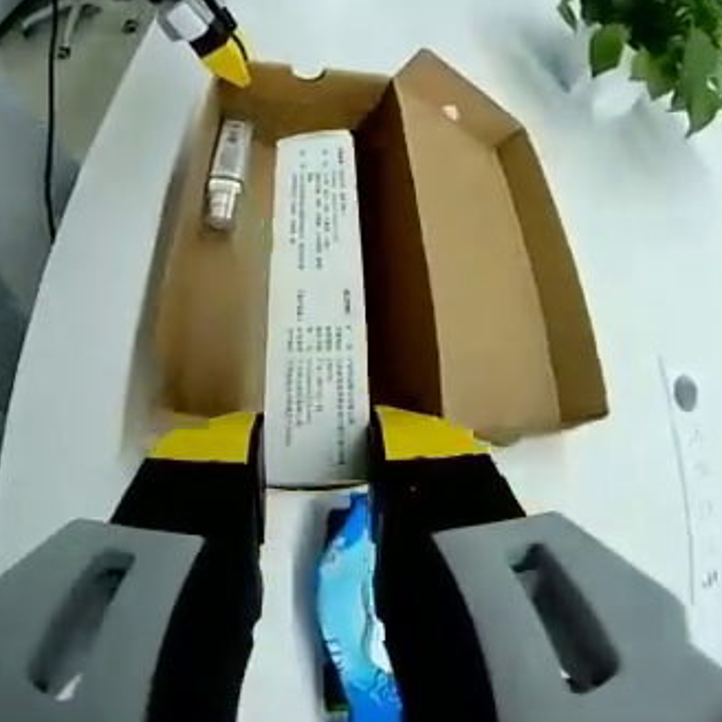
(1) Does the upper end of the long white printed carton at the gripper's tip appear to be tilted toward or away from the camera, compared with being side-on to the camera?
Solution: away from the camera
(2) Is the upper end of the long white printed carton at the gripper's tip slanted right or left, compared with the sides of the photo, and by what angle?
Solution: 0°
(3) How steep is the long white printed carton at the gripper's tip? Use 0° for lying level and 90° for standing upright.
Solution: 0°
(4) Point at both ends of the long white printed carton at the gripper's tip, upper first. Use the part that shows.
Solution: [316, 130] and [318, 490]
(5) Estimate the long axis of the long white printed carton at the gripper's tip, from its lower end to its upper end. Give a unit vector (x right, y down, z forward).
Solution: x=-0.05, y=-0.94, z=0.33
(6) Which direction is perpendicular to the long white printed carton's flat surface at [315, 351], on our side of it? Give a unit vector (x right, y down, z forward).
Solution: x=0.05, y=-0.34, z=-0.94
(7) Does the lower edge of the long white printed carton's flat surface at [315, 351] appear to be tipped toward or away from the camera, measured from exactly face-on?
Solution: toward the camera
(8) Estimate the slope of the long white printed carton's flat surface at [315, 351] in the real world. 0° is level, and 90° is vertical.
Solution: 10°
